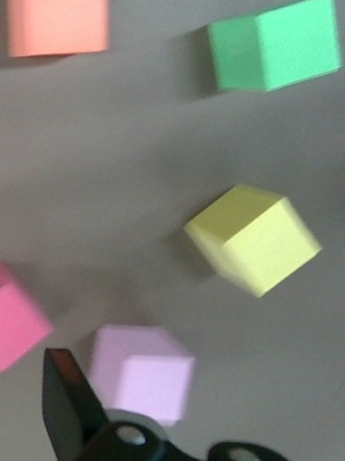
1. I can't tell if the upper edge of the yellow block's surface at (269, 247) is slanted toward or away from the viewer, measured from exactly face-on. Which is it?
Toward
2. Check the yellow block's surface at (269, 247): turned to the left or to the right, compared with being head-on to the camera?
Right
